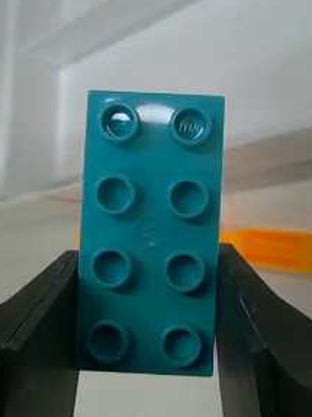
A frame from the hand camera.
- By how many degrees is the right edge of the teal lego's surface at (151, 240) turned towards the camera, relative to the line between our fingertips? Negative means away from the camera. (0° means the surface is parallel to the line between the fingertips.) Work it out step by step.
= Normal (right, down, forward): x=-0.01, y=-0.04, z=-1.00
Line between the fingertips: x=1.00, y=-0.01, z=-0.03
Result: -1
